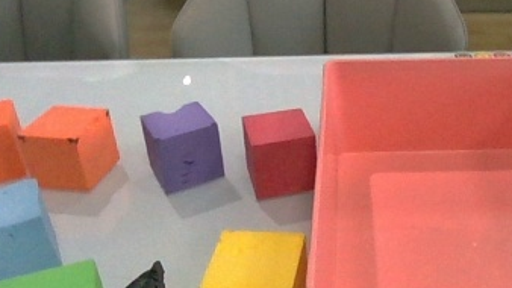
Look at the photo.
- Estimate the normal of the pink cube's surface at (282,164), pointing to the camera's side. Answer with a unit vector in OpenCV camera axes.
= x=0.13, y=0.51, z=-0.85
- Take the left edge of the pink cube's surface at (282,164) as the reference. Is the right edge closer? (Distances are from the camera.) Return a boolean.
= false
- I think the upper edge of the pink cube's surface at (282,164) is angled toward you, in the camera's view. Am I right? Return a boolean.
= true
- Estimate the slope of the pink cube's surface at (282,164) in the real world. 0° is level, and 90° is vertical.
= 89°
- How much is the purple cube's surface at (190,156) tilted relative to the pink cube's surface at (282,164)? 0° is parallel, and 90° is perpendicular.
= 14°
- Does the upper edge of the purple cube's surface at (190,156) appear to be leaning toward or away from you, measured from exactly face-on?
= toward me
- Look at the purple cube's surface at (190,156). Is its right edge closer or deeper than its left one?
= deeper
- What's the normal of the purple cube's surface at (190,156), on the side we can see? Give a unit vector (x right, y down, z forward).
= x=0.37, y=0.45, z=-0.81
